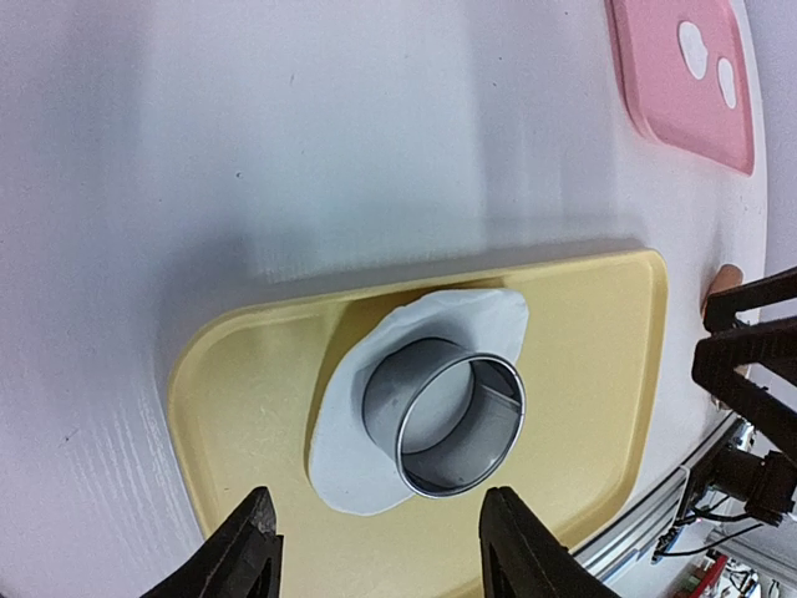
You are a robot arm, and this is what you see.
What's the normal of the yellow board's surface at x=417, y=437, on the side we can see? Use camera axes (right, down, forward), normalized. [0.48, 0.17, -0.86]
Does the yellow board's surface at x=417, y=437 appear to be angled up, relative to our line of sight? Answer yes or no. No
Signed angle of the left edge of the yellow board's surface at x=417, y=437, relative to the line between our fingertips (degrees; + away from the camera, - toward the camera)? -28
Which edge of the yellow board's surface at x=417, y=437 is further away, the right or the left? The right edge
